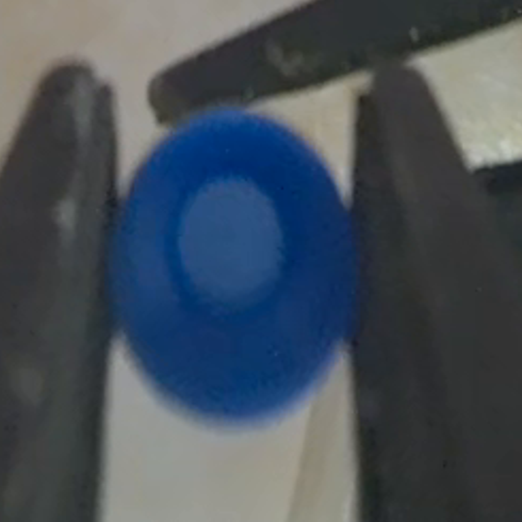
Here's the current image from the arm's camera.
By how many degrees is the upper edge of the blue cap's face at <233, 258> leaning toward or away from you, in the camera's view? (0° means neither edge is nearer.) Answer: Toward by 1°
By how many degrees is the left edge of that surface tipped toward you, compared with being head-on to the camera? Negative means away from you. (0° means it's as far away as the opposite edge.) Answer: 8
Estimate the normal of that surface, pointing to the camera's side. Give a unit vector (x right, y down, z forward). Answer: [0.15, 0.02, -0.99]
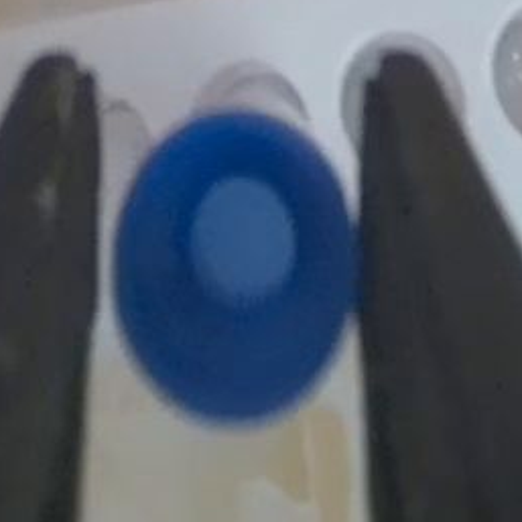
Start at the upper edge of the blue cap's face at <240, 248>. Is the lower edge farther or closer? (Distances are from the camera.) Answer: Farther
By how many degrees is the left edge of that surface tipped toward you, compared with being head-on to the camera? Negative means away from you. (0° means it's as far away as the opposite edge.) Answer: -1
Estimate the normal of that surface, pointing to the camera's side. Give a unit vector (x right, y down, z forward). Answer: [0.00, 0.16, -0.99]
